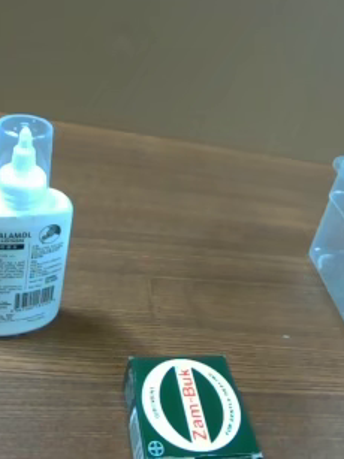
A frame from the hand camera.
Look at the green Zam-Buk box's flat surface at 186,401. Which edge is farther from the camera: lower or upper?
Upper.
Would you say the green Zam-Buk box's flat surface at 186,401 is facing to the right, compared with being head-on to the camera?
Yes.
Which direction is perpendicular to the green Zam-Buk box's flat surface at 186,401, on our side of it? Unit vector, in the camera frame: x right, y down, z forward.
(0.23, -0.79, -0.57)
